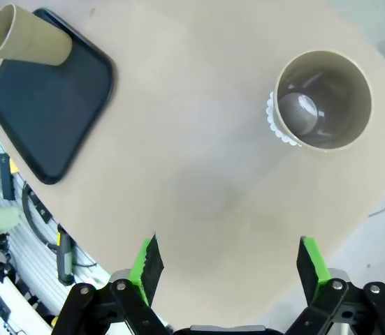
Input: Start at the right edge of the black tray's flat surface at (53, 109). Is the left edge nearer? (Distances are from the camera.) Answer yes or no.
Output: no
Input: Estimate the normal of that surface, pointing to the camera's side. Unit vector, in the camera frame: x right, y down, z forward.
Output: (-0.25, 0.13, -0.96)
